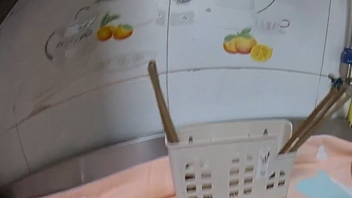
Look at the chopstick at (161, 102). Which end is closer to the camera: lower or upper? upper
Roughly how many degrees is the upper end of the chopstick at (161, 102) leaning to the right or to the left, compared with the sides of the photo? left by 17°
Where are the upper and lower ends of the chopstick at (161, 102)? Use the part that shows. (149, 60) and (174, 143)
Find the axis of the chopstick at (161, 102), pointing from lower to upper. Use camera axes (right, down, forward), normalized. [-0.27, -0.91, -0.33]
